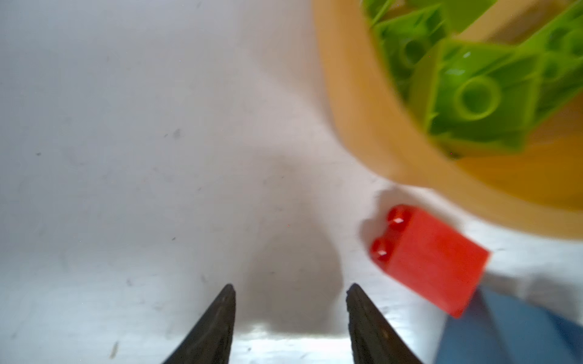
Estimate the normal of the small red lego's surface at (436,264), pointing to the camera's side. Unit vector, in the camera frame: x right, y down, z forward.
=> (0.02, -0.02, -1.00)
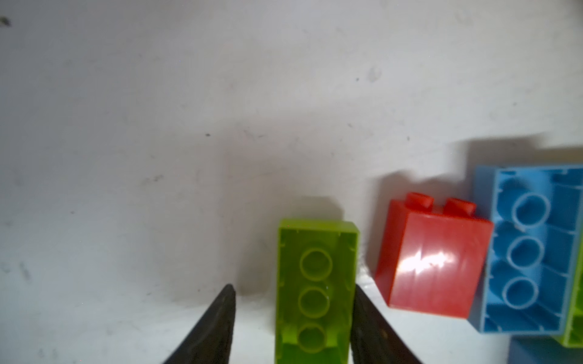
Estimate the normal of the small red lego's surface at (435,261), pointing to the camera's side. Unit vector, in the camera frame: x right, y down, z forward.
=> (-0.05, 0.18, -0.98)
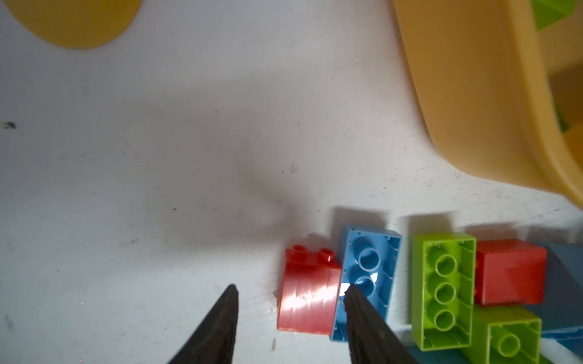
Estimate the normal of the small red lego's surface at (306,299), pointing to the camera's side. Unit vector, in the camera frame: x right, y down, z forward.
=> (0.05, 0.13, -0.99)
